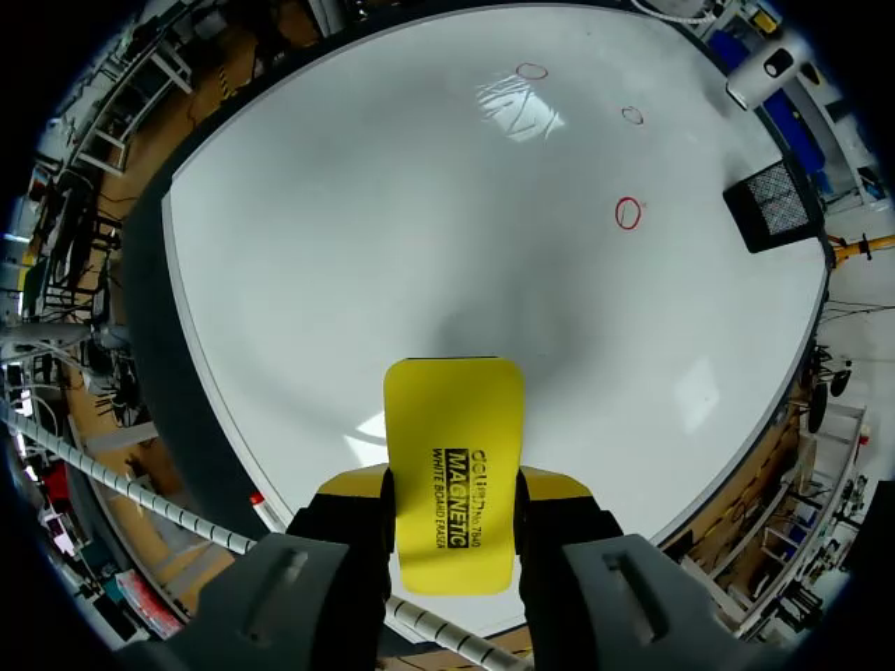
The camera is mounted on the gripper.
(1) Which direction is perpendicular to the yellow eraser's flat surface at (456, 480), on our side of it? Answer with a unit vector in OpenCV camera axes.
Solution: x=-0.05, y=-0.06, z=-1.00
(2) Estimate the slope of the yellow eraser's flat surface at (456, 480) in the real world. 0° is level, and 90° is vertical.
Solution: 3 degrees
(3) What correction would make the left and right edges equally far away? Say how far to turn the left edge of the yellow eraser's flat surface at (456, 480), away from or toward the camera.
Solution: turn it toward the camera by 1 degree
